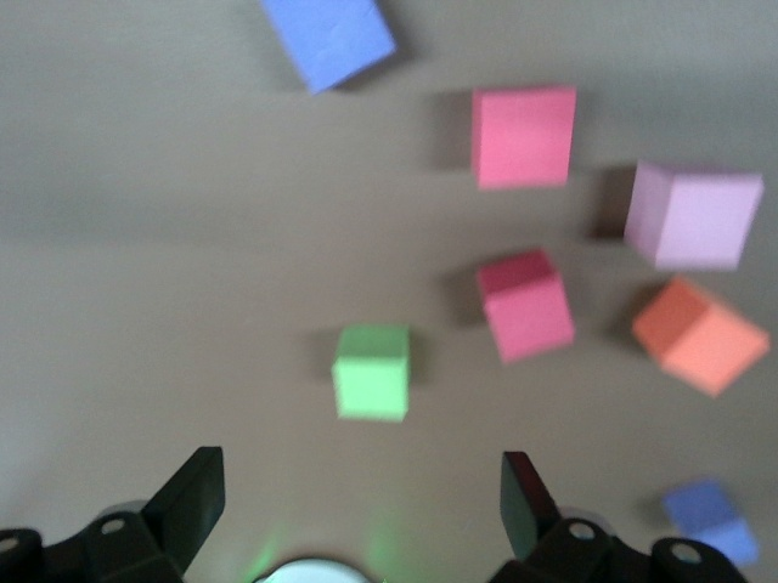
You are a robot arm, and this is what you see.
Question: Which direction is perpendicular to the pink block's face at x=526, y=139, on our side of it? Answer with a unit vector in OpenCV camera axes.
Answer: x=-0.05, y=0.46, z=-0.89

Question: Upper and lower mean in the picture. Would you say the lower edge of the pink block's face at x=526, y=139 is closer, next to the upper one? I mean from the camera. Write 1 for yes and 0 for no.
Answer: 0

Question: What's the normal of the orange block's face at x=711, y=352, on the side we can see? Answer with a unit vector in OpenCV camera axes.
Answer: x=-0.06, y=0.44, z=-0.90

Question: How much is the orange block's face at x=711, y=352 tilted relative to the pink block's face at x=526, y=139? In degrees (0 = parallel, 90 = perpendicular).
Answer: 1°.

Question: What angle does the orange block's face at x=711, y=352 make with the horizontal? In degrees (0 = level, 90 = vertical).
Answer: 1°.

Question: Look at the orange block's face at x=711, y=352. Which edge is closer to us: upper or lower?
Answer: Upper.

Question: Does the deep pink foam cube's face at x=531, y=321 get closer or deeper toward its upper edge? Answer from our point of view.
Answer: Closer.

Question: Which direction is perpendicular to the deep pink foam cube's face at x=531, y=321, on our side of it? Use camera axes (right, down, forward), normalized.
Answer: x=-0.03, y=0.44, z=-0.89

